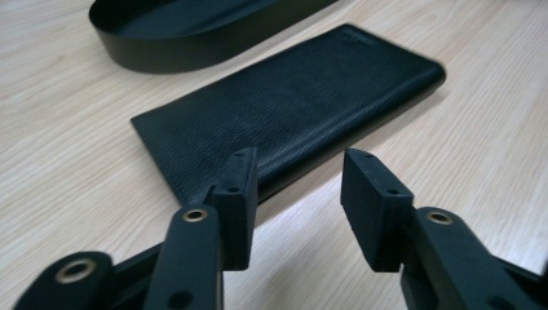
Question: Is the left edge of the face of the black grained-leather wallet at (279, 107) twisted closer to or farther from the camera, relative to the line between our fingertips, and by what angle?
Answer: farther from the camera by 4 deg

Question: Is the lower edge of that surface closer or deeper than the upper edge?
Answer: closer

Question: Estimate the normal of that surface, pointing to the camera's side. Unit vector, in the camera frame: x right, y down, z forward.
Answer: (-0.06, -0.64, -0.76)

